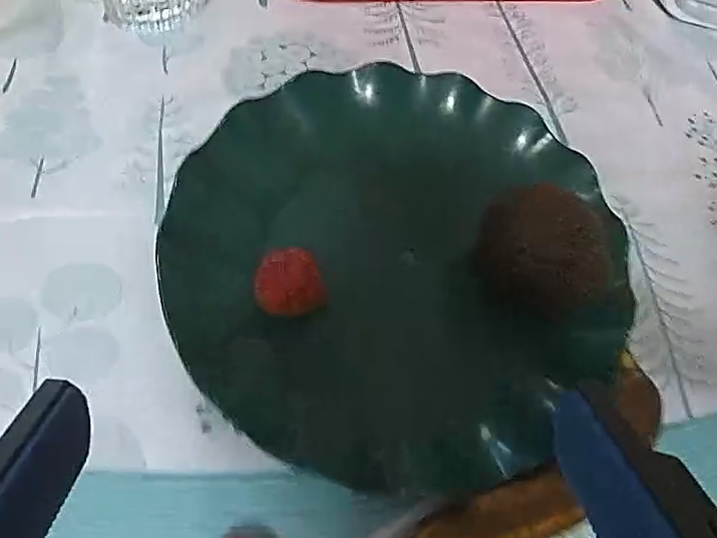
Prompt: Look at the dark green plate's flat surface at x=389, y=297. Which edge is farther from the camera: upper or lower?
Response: the upper edge

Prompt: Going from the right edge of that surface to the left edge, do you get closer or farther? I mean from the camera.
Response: closer

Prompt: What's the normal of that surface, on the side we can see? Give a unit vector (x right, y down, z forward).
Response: [0.11, -0.45, -0.89]

